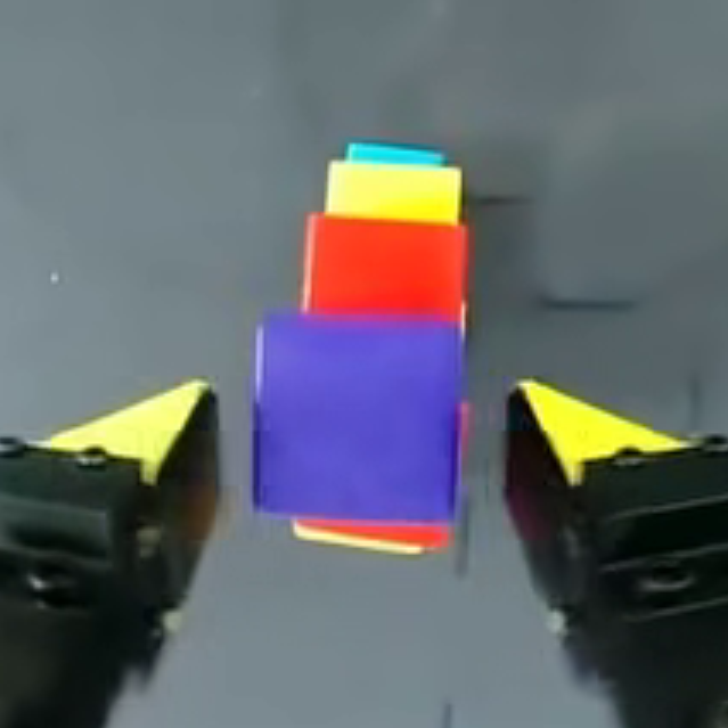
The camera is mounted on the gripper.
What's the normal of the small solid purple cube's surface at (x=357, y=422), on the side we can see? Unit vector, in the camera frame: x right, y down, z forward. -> x=-0.11, y=0.17, z=-0.98
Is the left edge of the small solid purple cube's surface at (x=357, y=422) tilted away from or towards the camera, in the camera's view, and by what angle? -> Away from the camera by 7 degrees
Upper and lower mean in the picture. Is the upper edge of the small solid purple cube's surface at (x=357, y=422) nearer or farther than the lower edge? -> Nearer
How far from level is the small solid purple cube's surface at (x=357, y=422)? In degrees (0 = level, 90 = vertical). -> 2 degrees
